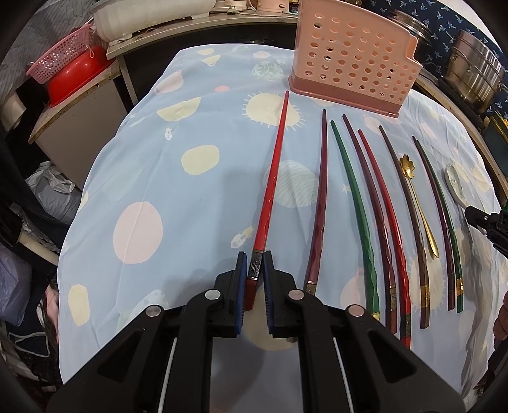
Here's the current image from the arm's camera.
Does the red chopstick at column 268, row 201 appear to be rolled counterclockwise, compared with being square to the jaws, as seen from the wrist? No
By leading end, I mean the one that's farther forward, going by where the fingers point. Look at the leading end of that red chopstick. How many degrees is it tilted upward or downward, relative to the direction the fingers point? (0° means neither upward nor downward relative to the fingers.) 46° upward
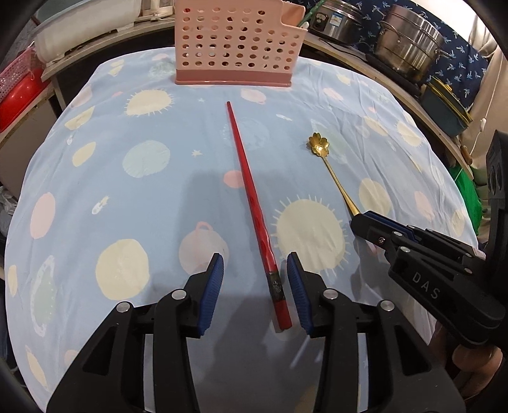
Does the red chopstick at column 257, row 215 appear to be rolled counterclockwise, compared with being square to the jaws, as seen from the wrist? Yes
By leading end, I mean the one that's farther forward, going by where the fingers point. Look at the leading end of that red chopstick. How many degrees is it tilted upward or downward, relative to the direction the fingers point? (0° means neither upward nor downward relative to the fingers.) 46° upward
